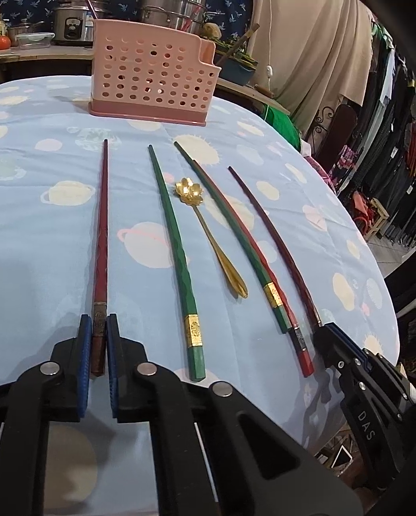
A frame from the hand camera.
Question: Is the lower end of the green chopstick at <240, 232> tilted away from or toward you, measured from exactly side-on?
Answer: toward

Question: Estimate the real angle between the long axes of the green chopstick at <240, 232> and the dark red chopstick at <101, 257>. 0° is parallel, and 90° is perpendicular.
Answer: 11°

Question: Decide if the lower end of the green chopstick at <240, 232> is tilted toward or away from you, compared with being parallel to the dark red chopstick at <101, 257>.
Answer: away

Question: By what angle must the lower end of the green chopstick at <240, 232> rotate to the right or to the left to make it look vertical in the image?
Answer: turn it left by 30°

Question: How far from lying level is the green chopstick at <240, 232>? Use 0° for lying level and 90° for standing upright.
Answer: 1°

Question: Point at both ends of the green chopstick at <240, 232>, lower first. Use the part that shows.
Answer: <287, 332> and <175, 141>

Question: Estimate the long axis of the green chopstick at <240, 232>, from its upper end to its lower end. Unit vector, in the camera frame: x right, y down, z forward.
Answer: (0.39, 0.81, -0.44)

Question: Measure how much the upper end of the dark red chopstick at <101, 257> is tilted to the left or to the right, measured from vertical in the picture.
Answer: right by 2°

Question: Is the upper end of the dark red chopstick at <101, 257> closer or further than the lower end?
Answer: further

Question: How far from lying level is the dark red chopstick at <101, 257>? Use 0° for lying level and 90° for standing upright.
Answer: 2°

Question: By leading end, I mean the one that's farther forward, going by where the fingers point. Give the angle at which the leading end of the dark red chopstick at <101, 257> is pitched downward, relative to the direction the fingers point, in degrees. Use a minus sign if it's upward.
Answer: -37

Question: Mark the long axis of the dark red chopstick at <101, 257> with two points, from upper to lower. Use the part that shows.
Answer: <105, 139> and <97, 376>

